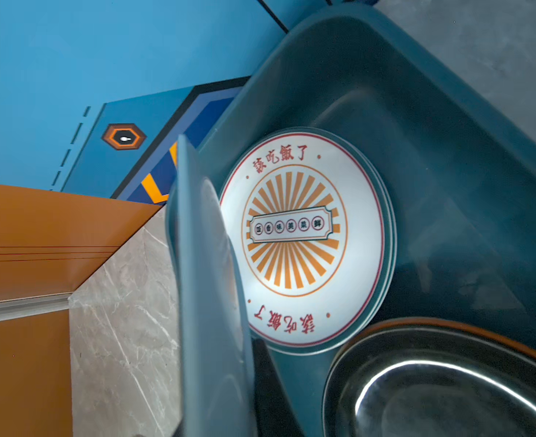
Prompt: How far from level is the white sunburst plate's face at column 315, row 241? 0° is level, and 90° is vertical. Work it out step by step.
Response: Normal (right, down, forward): x=-0.59, y=-0.07, z=-0.80
Up: x=-0.59, y=-0.06, z=-0.81
Result: 1 degree

